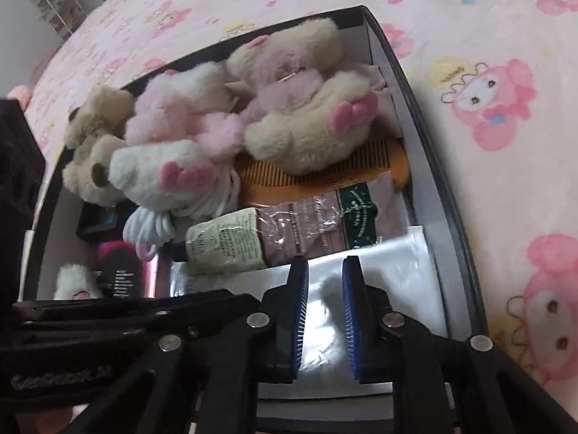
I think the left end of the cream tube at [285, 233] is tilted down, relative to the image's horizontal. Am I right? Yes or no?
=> Yes.
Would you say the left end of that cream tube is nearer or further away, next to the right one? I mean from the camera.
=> Further away.
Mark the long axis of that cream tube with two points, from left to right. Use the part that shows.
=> [170, 256] and [398, 205]
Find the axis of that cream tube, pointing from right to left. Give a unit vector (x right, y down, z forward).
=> x=-0.95, y=0.23, z=0.22
